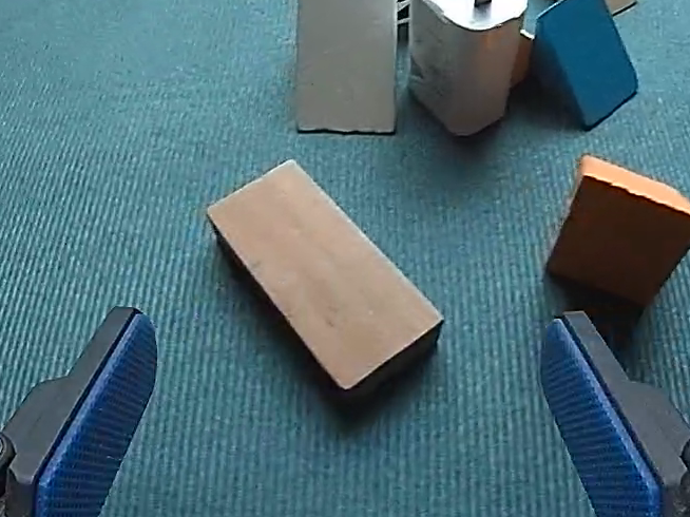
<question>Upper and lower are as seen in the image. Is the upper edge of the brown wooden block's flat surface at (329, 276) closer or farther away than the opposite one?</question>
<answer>Farther away.</answer>
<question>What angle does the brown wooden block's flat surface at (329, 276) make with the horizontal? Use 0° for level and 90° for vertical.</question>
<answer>1°.</answer>
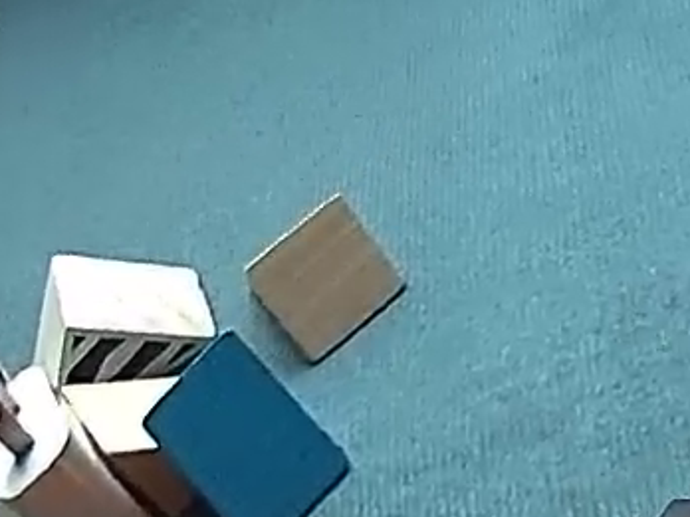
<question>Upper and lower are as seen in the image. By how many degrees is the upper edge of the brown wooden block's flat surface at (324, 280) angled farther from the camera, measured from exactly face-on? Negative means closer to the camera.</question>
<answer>5</answer>
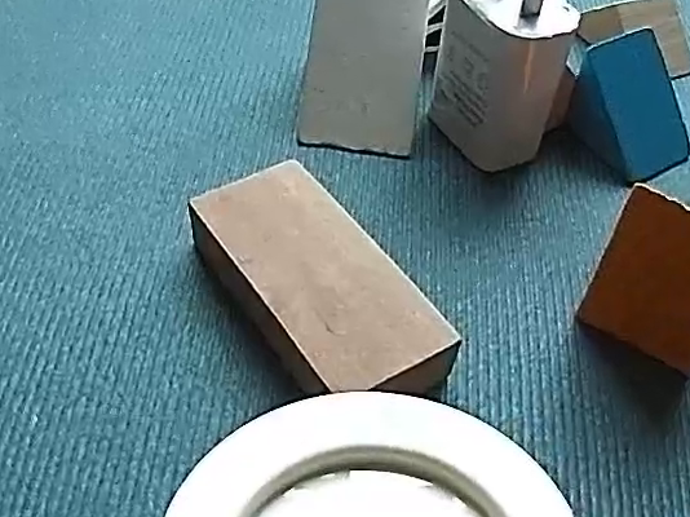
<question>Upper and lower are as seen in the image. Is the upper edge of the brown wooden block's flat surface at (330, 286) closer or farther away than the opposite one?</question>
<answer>Farther away.</answer>
